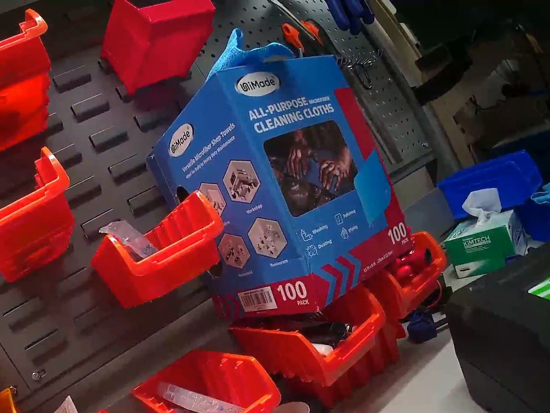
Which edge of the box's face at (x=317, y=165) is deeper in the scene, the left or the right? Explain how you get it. Normal (right, down, forward): [0.63, -0.28, -0.73]
Result: right
